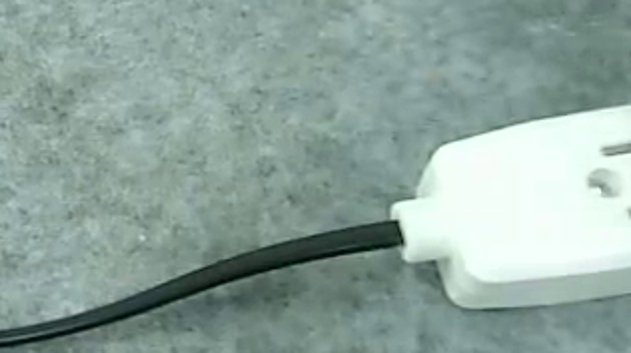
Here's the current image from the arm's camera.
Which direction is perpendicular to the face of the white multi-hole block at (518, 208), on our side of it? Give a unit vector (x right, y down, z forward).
[0.11, -0.44, -0.89]
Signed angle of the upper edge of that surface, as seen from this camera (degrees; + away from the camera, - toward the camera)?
25
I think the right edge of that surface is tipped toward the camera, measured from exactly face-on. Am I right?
no
